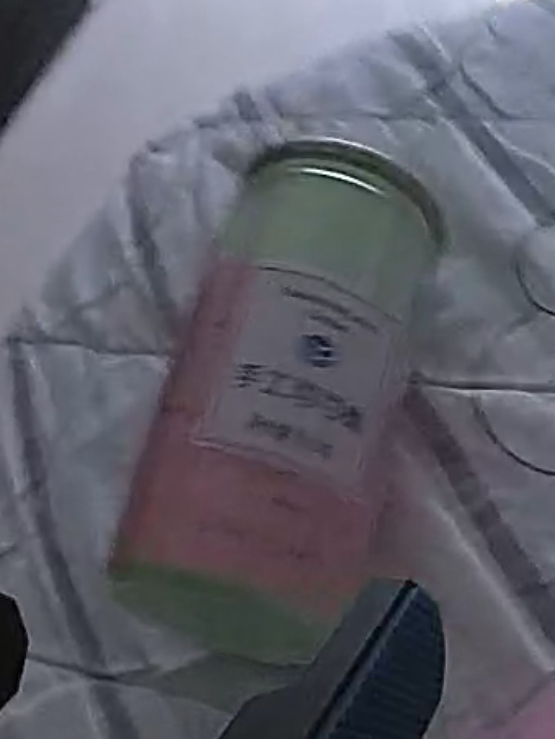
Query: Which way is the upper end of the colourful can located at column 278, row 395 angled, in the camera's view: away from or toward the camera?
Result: away from the camera
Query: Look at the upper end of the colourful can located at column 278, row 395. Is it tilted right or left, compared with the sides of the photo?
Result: right
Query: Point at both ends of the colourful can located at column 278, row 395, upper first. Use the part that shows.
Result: column 355, row 144 and column 222, row 651
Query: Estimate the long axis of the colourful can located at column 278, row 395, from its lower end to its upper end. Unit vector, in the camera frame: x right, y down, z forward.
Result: x=0.25, y=-0.87, z=0.43
